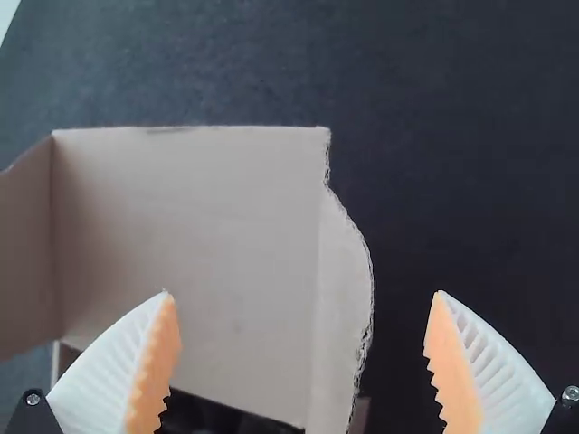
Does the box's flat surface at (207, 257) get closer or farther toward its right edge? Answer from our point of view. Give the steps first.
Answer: Normal (right, down, forward): (-0.40, 0.06, -0.91)
Result: Closer.
